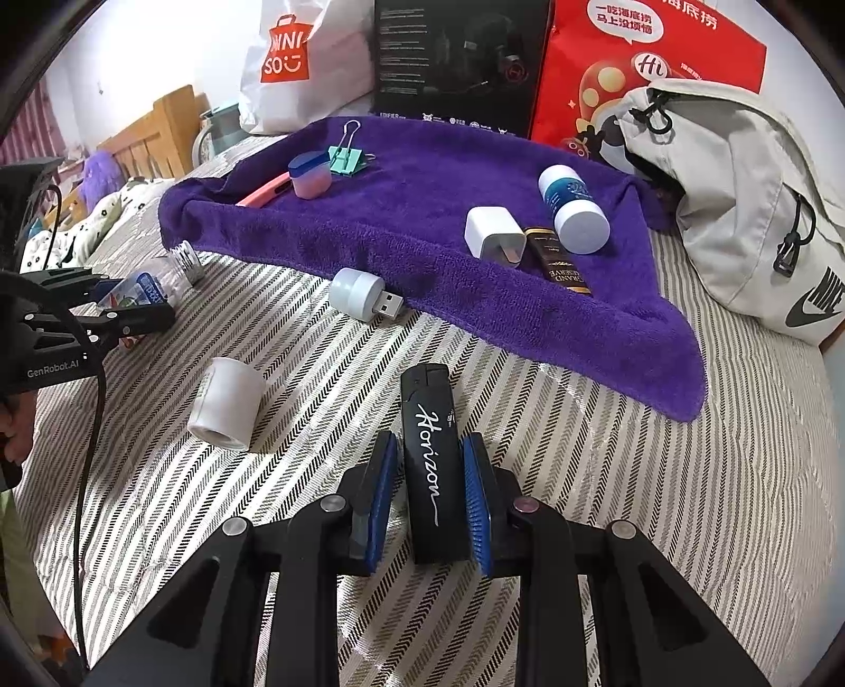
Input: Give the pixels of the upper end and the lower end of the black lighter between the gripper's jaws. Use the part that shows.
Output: x=426, y=363 and x=441, y=563
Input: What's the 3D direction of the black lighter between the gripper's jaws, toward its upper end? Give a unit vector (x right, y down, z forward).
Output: (-0.05, -0.81, 0.58)
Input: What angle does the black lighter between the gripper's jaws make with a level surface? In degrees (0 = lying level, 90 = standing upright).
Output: 1 deg
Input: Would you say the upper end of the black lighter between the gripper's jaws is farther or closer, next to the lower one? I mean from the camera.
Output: farther
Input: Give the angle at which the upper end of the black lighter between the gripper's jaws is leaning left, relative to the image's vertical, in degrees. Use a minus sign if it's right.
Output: 4
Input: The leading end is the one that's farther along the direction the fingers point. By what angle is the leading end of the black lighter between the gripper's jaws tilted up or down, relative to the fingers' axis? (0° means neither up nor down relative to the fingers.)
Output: 43 deg up
